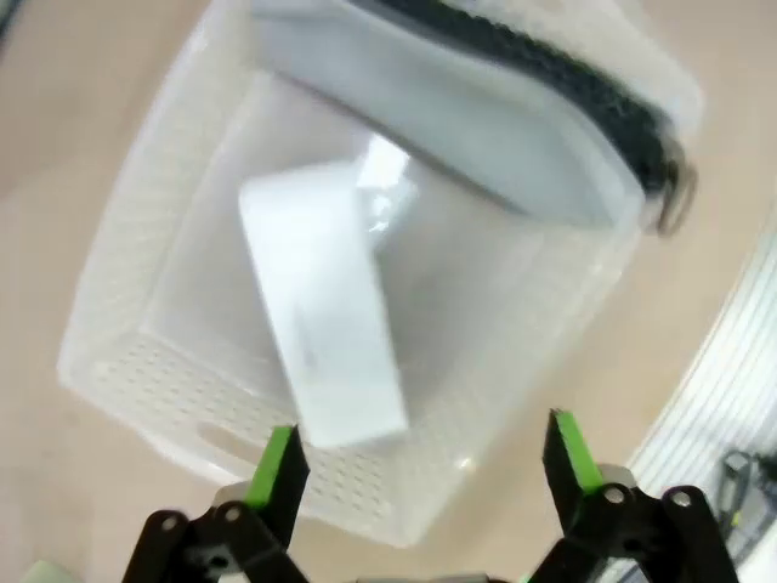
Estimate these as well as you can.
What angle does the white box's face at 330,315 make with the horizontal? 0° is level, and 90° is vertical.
7 deg

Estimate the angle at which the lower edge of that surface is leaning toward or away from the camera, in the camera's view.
Away by 19 deg

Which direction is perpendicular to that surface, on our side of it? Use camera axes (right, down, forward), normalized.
(0.17, 0.27, -0.95)

